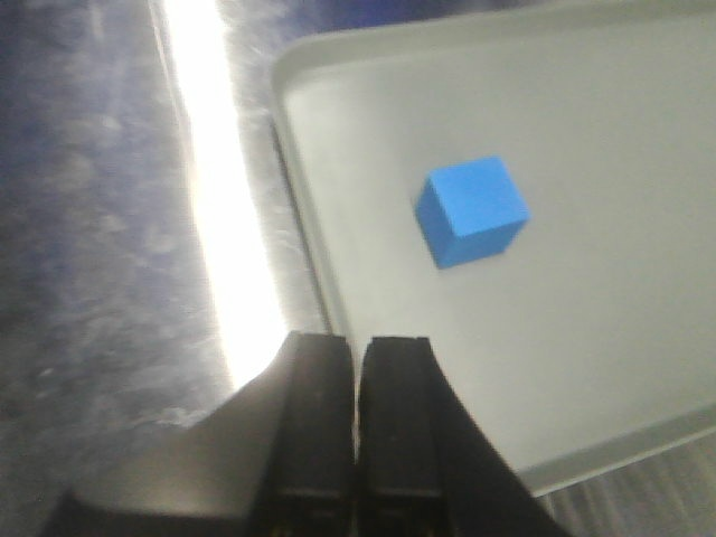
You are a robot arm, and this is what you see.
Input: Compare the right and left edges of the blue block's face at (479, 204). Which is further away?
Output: Right.
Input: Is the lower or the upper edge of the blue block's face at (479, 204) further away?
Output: Upper.
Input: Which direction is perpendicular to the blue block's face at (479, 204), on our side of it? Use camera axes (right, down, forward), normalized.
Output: [0.07, -0.44, -0.89]
